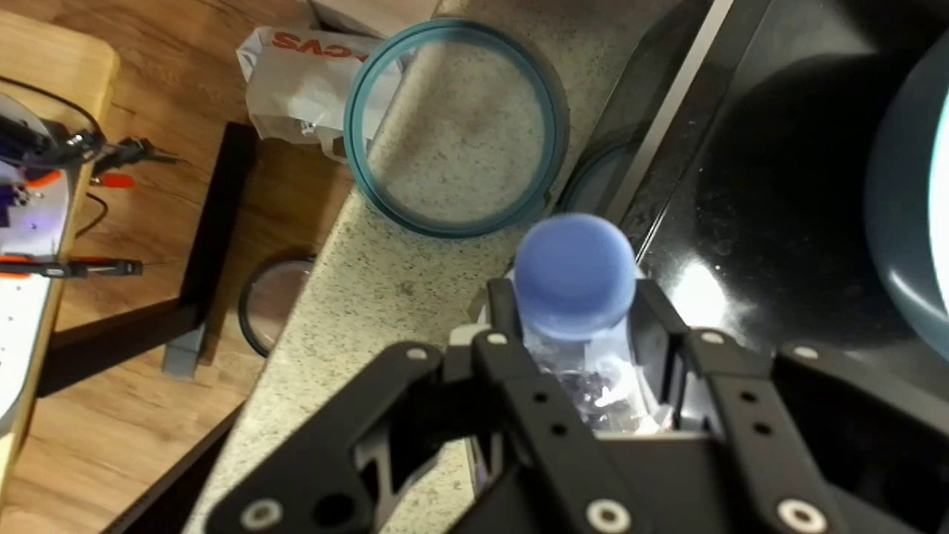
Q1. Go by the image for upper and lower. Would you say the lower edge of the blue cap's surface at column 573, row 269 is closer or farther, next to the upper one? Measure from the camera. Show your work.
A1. Normal (right, down, forward): (-0.10, -0.39, -0.91)
Result: closer

